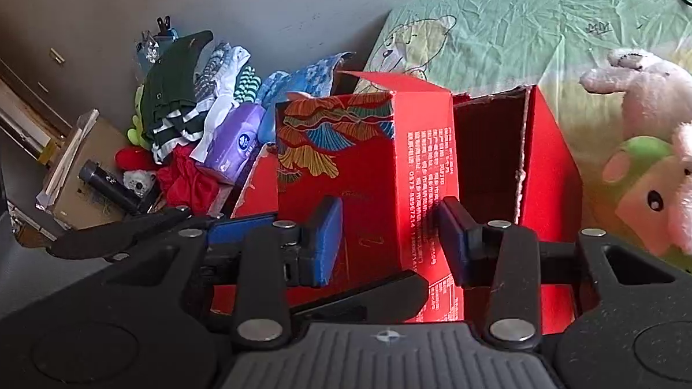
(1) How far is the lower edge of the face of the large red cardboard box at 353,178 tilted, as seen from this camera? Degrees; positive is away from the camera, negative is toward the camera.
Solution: 10
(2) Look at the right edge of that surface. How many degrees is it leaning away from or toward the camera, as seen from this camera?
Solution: 41° toward.
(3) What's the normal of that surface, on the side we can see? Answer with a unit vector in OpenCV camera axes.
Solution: (-0.67, 0.16, -0.73)
